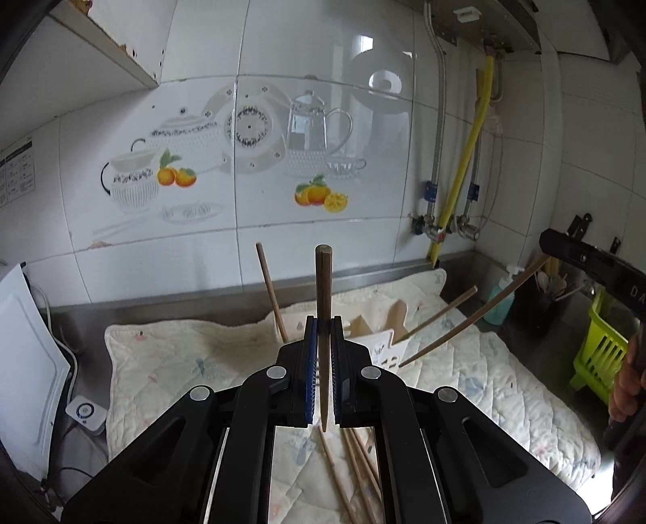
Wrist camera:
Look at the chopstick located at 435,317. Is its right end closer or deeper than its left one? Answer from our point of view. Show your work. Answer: Ends: right 477,286; left 392,345
Axis, left to right (right, down, forward): (0.55, -0.62, -0.56)
Result: closer
